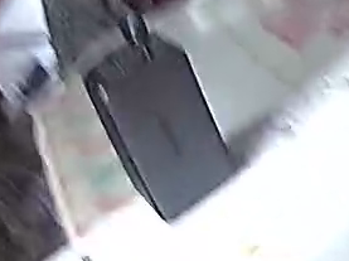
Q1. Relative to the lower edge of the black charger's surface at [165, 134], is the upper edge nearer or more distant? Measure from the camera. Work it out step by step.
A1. Normal (right, down, forward): (0.32, 0.26, -0.91)
Result: Nearer.

